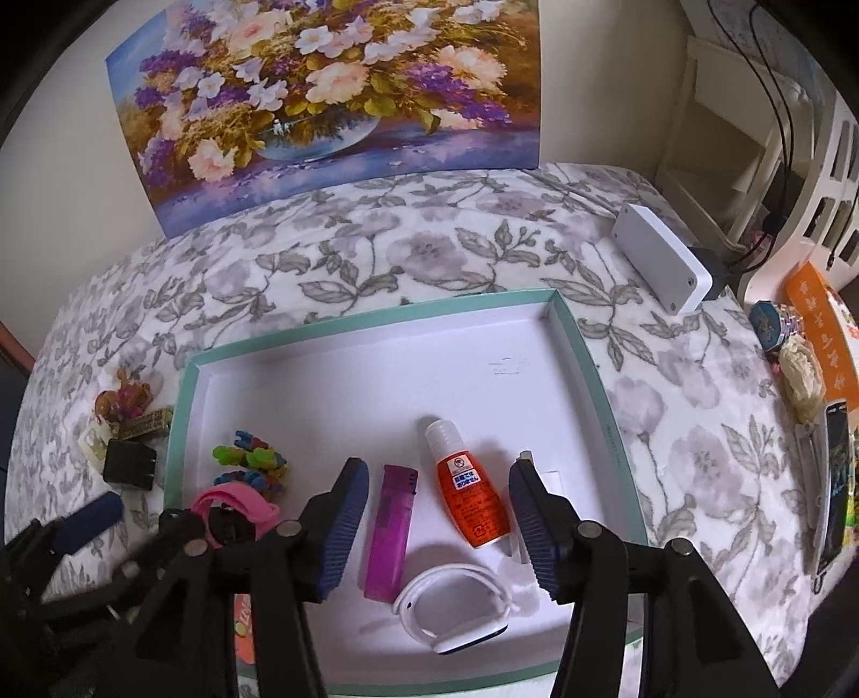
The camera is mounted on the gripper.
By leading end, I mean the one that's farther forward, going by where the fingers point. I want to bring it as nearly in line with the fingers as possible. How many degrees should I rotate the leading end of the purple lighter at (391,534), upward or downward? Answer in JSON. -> {"turn": "down", "degrees": 50}
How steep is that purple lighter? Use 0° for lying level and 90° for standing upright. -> 3 degrees
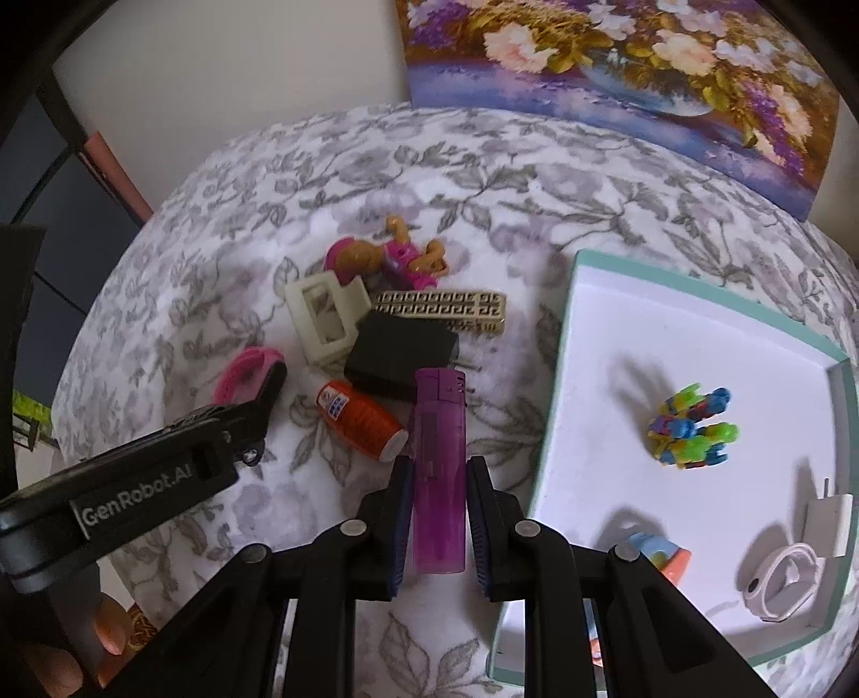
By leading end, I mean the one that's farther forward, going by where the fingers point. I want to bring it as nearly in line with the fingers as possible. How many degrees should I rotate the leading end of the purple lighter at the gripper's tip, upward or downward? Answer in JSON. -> {"turn": "down", "degrees": 61}
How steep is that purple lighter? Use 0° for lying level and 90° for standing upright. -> 8 degrees
